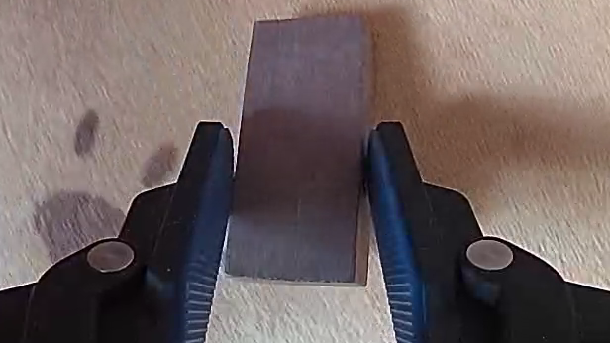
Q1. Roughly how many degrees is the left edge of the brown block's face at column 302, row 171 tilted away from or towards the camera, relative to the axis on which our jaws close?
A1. away from the camera by 6 degrees

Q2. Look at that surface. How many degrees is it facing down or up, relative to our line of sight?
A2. up by 5 degrees

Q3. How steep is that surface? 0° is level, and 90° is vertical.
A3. 13 degrees

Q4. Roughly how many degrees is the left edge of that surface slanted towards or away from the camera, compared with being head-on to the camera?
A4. away from the camera by 6 degrees

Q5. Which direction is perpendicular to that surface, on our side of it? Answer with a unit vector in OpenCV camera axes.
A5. [-0.10, -0.09, -0.99]

